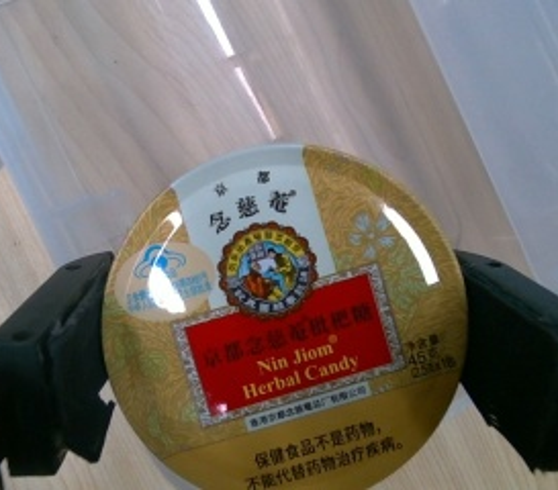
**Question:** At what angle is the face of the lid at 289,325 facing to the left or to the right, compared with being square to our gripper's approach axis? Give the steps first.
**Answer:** Normal (right, down, forward): [0.11, 0.04, -0.99]
Fingers: [-0.09, -0.29, 0.95]
Result: 1 deg to the right

